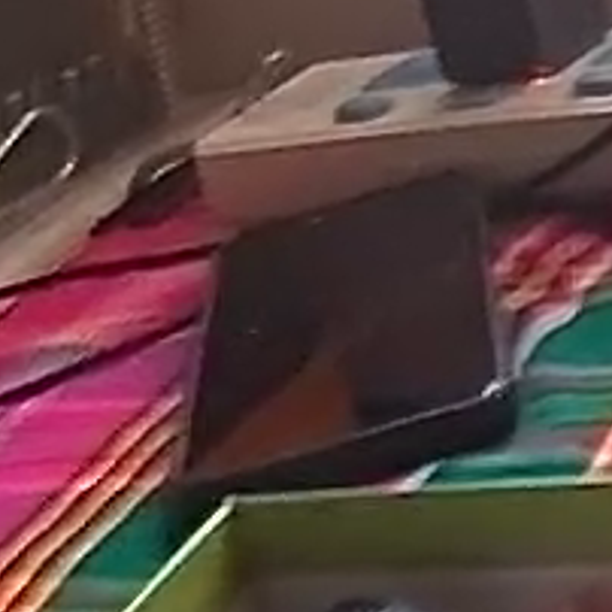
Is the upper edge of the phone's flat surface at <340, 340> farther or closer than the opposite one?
farther

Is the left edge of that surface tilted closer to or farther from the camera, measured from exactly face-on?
farther from the camera

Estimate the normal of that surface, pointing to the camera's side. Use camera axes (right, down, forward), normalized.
[-0.32, -0.88, -0.35]

